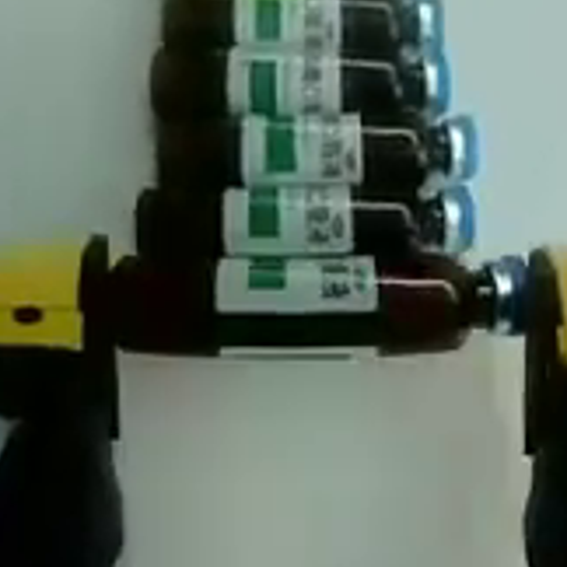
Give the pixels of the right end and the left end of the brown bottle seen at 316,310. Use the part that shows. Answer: 529,296 and 103,302
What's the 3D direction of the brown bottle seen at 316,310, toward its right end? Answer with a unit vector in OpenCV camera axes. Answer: (1.00, 0.00, 0.00)
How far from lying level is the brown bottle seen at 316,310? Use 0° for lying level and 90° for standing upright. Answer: 2 degrees.
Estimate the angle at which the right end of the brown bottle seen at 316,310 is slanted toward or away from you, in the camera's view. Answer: Away by 2 degrees.
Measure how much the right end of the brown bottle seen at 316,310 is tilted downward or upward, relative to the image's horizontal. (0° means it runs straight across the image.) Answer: Up by 1 degree.
